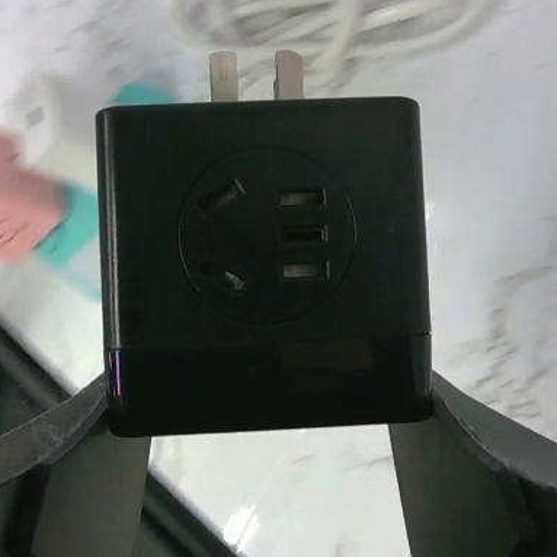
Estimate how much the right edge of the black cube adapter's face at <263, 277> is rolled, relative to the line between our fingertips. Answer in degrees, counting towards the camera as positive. -2
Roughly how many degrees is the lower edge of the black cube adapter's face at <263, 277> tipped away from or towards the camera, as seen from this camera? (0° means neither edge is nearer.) 0 deg
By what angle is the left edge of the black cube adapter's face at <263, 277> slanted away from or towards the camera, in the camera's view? 1 deg towards
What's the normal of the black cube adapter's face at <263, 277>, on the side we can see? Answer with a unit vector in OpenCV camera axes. x=0.04, y=0.01, z=-1.00
